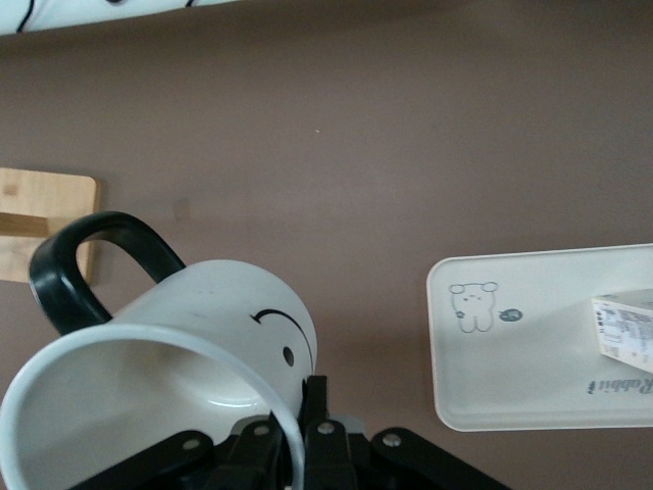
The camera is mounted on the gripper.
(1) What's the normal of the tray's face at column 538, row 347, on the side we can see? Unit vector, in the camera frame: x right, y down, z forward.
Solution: [-0.11, -0.03, -0.99]
